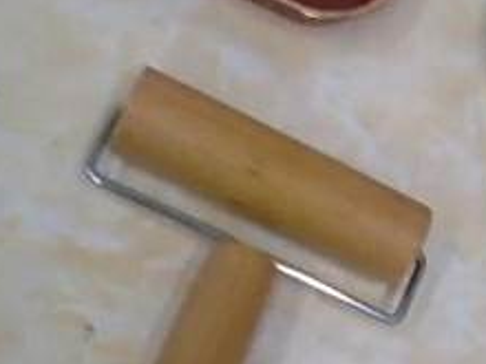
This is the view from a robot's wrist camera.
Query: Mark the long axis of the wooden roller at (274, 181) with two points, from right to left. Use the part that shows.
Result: (418, 252) and (123, 108)
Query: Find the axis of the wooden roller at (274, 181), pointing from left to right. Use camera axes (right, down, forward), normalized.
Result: [0.90, 0.43, 0.06]
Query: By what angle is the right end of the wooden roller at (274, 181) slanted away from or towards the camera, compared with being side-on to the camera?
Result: 5° away
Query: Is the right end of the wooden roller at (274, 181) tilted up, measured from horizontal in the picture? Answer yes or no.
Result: No
